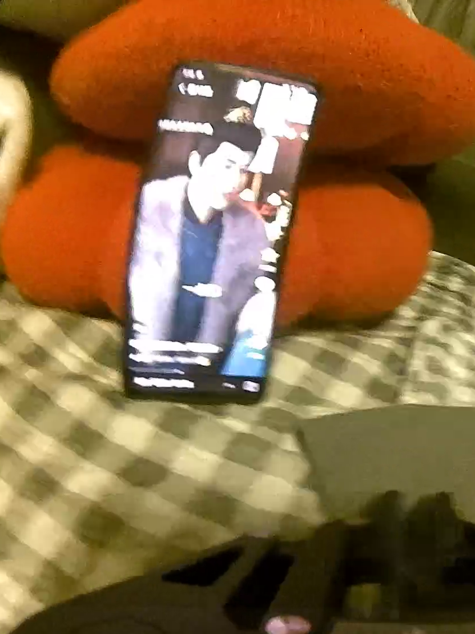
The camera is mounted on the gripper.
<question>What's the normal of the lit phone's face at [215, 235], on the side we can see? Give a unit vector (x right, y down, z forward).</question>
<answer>(0.09, 0.18, -0.98)</answer>
